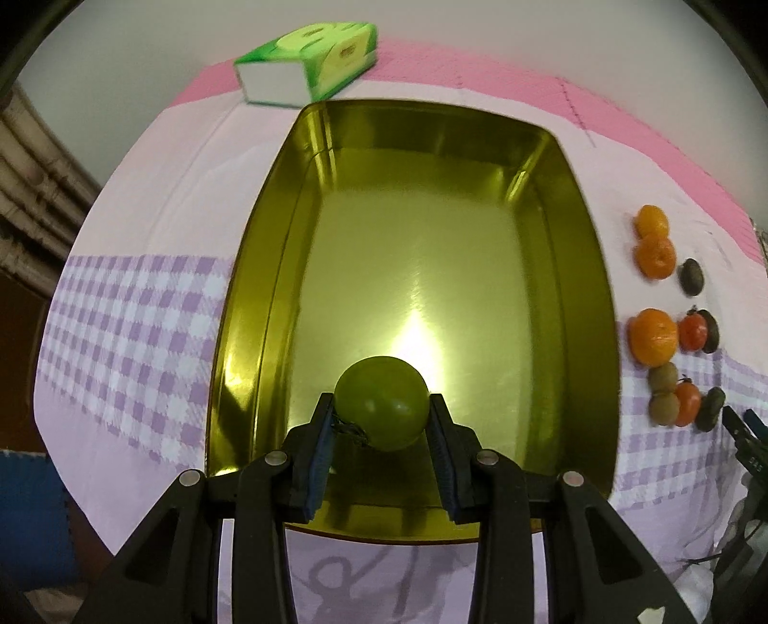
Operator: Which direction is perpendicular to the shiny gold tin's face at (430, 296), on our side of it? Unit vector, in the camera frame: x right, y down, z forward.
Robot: [0.01, -0.33, -0.94]
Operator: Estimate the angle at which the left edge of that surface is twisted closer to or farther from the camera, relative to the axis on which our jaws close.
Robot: 0 deg
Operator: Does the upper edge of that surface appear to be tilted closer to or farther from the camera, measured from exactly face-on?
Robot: farther
